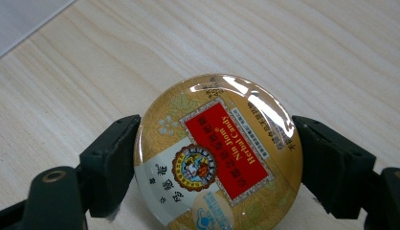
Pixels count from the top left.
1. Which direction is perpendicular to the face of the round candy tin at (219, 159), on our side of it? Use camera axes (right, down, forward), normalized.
(0.06, -0.20, -0.98)
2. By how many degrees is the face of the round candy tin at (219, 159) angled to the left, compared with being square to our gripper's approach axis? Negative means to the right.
-3
